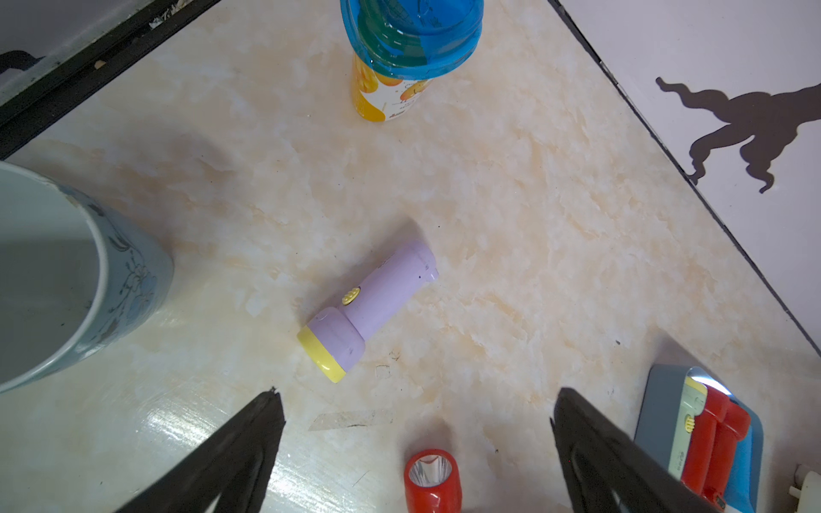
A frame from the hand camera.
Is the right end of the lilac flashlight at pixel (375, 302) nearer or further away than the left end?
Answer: further away
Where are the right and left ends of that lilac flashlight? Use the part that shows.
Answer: (429, 248) and (314, 362)
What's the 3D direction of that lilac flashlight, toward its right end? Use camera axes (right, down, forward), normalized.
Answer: (0.68, -0.61, 0.42)
